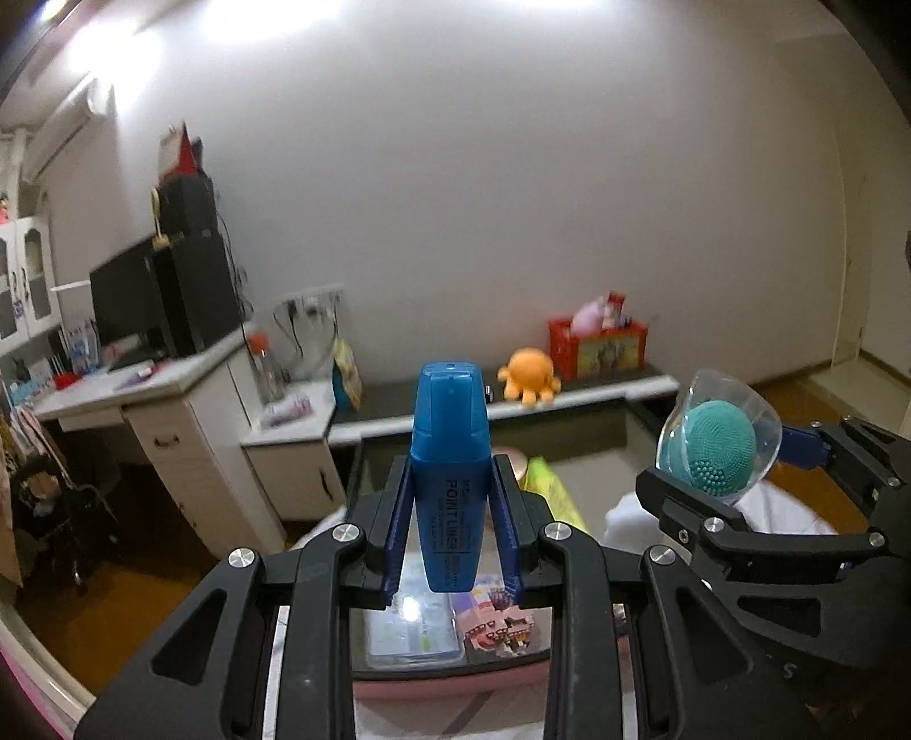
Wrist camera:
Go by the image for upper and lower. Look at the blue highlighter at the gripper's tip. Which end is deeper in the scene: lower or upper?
lower
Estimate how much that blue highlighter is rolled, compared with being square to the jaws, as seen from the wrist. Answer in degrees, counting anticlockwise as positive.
1
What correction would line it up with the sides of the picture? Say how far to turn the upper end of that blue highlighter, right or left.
0 deg
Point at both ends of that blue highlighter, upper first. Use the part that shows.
(451, 362) and (453, 592)
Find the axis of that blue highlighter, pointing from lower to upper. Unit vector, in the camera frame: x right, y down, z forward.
[-0.01, -0.96, -0.29]
